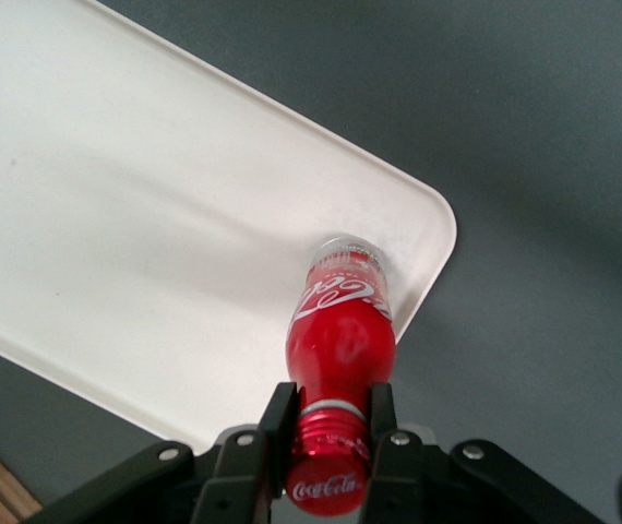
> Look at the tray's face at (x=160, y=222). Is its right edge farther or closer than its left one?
Closer
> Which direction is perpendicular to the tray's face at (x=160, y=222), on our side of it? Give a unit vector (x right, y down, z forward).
x=-0.14, y=0.17, z=-0.97
